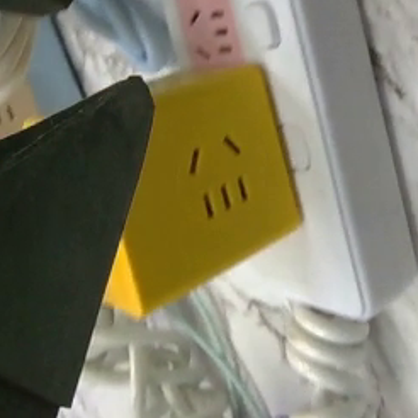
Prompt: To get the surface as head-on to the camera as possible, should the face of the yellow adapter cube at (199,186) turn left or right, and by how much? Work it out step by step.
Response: Normal (right, down, forward): [0.52, 0.09, -0.85]
Result: turn it left by 31 deg

